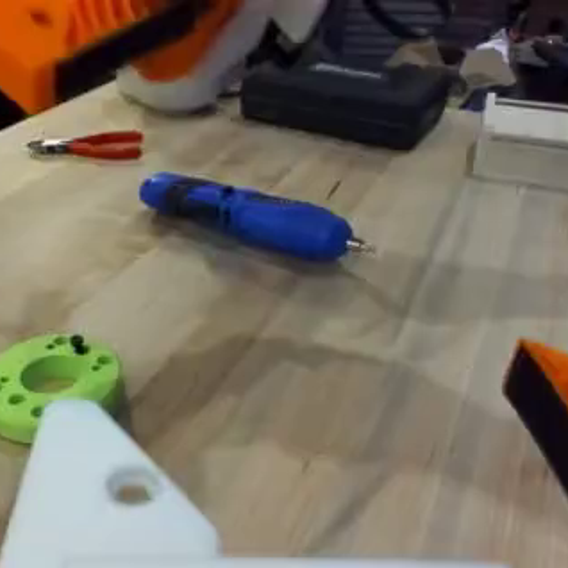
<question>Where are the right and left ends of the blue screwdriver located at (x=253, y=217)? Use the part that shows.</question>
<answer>(x=367, y=250) and (x=140, y=184)</answer>
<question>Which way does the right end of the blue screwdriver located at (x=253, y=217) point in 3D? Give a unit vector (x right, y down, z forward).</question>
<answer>x=0.87, y=0.30, z=-0.39</answer>
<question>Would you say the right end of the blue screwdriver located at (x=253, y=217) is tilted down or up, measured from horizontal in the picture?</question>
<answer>Down</answer>
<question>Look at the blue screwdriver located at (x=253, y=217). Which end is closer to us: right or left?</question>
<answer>The right end</answer>
